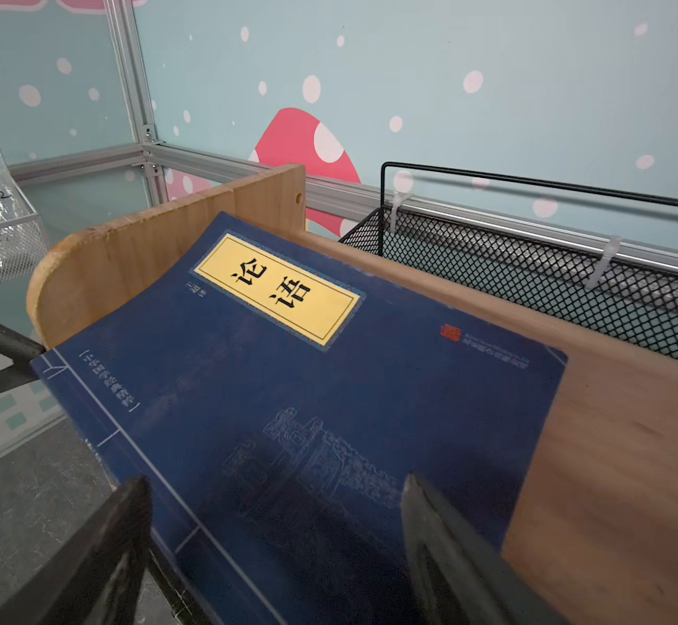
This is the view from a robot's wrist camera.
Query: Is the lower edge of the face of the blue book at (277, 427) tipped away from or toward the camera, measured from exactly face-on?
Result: Toward
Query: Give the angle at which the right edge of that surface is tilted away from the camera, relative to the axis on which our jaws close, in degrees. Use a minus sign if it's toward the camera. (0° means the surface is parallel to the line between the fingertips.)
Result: -8
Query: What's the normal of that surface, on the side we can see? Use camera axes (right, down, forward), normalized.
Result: [0.00, -0.71, -0.71]
